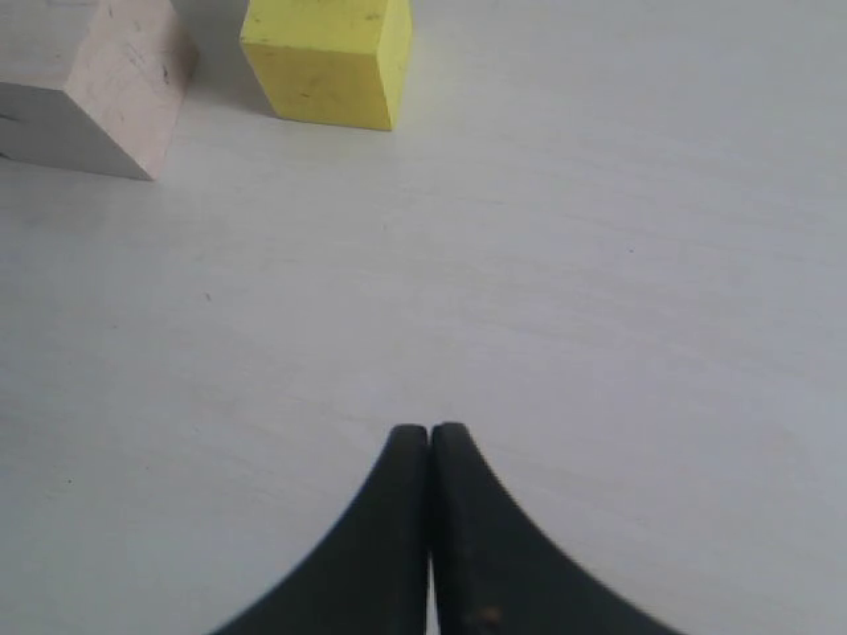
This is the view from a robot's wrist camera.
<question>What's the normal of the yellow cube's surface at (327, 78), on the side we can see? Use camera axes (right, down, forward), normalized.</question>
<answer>[-0.16, 0.95, -0.25]</answer>
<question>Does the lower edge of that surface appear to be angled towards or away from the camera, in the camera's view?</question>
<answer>away</answer>
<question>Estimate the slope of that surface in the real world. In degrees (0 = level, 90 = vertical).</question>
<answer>90°</answer>
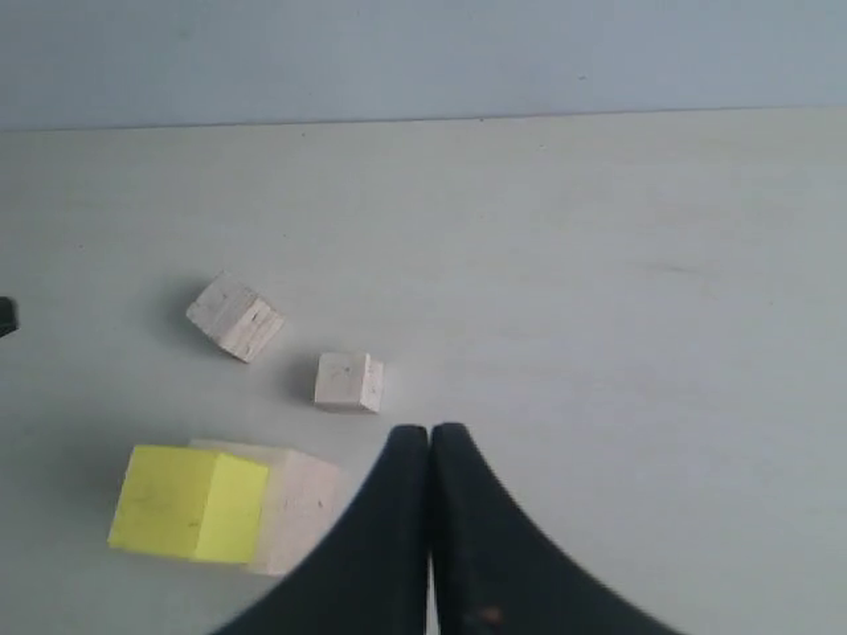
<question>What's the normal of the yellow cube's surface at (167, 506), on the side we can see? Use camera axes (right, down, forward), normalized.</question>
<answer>[-0.28, -0.35, -0.89]</answer>
